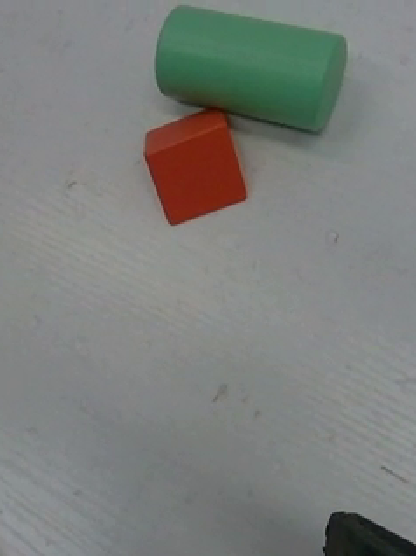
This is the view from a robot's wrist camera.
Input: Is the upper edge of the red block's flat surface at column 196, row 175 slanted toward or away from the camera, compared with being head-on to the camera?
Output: toward
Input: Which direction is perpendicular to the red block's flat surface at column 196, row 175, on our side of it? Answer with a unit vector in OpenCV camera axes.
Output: x=0.15, y=0.43, z=-0.89
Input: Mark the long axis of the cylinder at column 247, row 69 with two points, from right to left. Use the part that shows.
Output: column 338, row 91 and column 156, row 48
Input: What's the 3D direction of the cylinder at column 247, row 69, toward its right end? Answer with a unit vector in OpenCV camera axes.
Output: x=0.91, y=0.31, z=-0.26
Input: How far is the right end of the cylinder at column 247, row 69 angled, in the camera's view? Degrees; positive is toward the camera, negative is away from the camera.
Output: 17
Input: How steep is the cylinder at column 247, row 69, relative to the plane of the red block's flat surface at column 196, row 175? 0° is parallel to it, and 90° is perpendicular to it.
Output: 30°
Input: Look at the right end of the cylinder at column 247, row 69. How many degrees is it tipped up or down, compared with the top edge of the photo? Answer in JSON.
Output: {"direction": "down", "degrees": 13}
